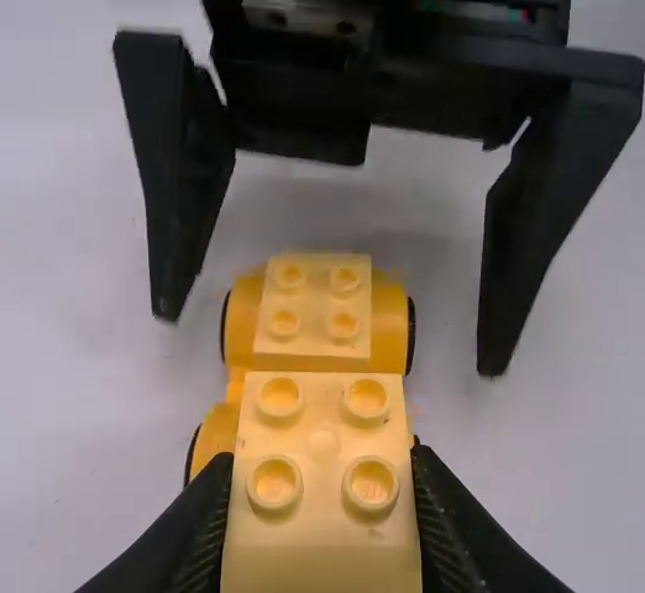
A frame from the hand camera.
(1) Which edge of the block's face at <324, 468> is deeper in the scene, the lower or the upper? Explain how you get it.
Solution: Normal (right, down, forward): [0.01, -0.73, -0.68]
Result: The upper edge.
